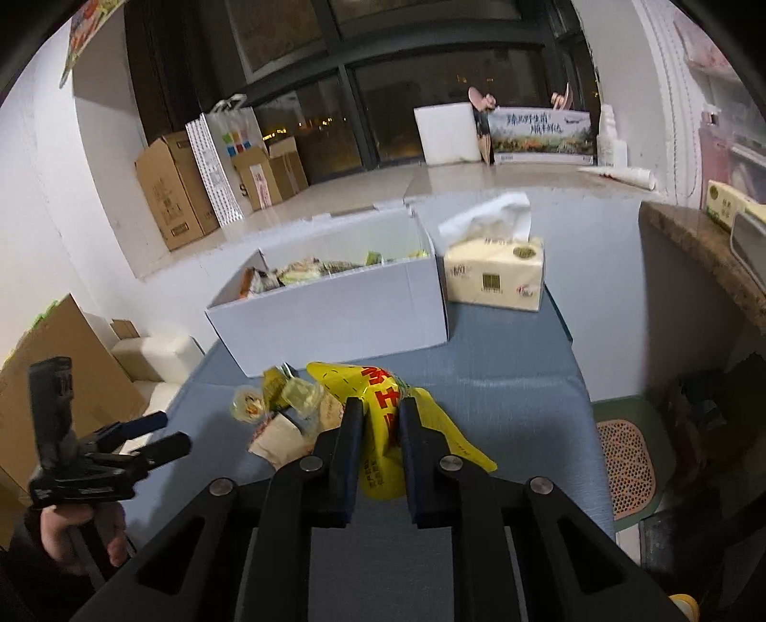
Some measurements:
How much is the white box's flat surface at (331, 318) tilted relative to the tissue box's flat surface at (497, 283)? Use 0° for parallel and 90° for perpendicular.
29 deg
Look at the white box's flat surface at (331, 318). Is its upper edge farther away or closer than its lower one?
Closer
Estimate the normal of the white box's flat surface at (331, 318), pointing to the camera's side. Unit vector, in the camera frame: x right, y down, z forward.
x=0.01, y=0.56, z=-0.83
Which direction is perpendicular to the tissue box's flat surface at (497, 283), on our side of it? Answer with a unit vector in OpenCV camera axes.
x=-0.46, y=0.58, z=-0.67
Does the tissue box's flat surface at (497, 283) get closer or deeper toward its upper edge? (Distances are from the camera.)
Closer
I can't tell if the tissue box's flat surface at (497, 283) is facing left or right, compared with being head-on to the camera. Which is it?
Left
